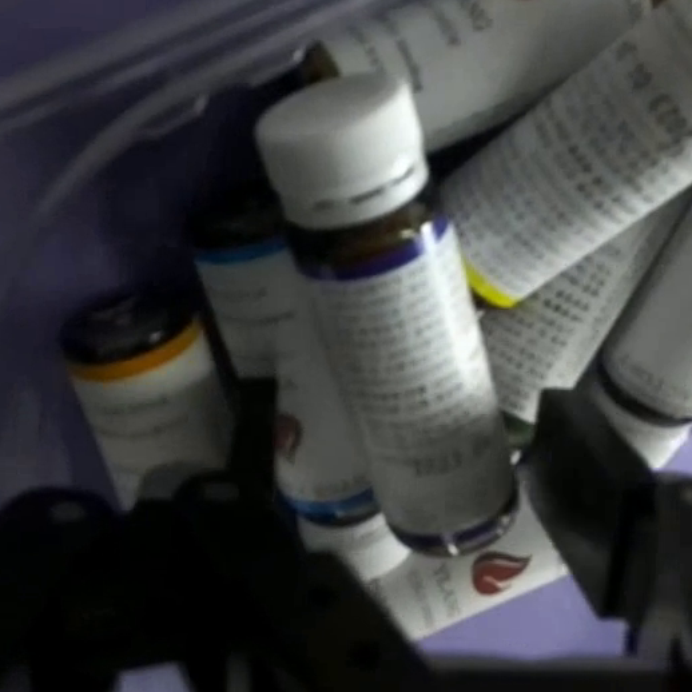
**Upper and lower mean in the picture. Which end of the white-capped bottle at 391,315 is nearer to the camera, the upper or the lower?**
the upper end

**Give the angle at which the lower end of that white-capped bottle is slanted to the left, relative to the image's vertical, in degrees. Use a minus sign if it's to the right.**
-15

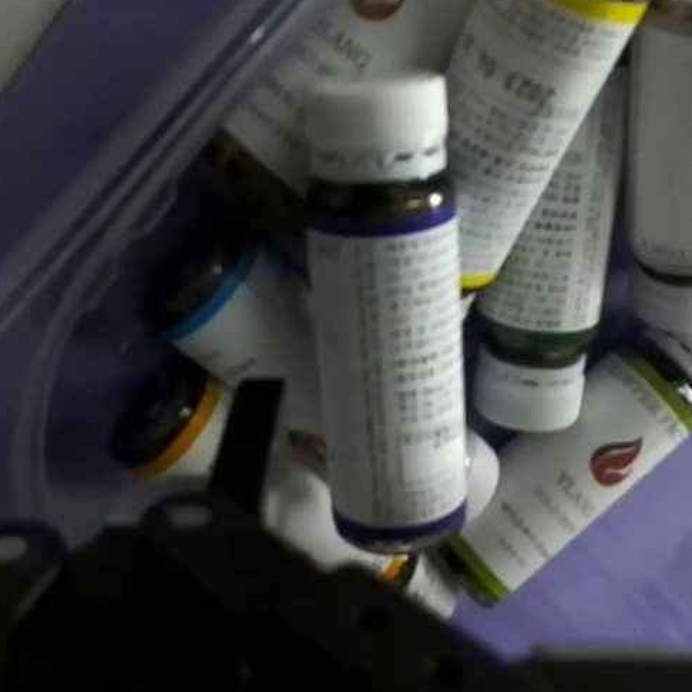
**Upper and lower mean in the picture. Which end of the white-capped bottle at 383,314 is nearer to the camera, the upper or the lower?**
the upper end

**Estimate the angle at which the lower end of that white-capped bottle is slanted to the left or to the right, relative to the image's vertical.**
to the right by 3 degrees

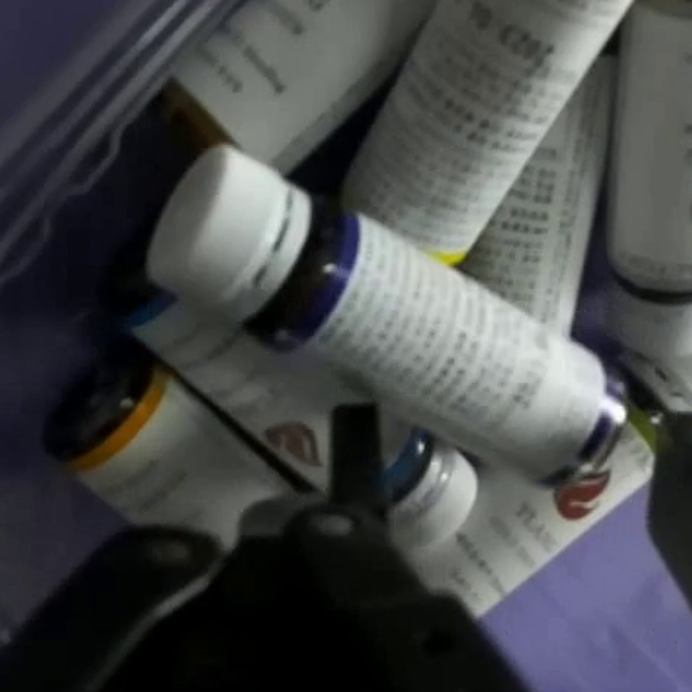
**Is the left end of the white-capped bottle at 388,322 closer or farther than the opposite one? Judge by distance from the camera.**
closer

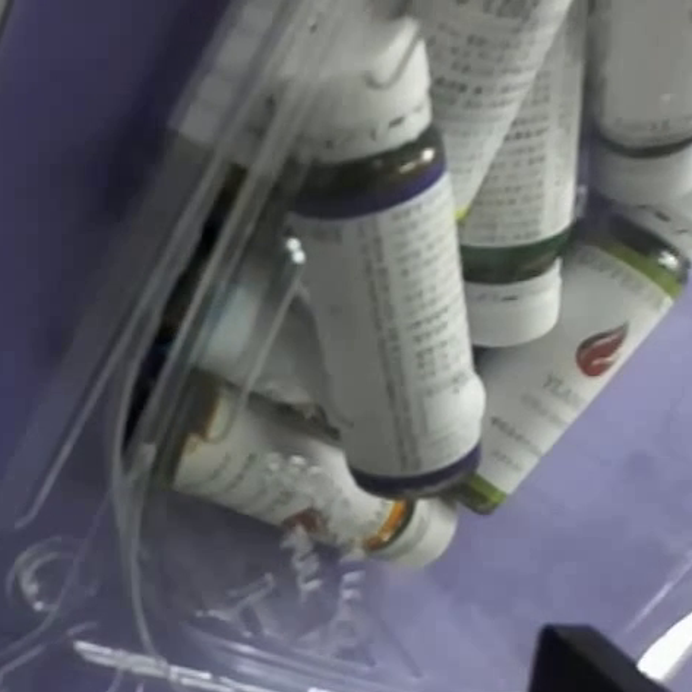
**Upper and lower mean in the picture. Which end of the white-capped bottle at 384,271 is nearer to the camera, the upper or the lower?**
the upper end

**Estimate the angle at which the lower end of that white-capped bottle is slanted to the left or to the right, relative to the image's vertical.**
to the right by 7 degrees

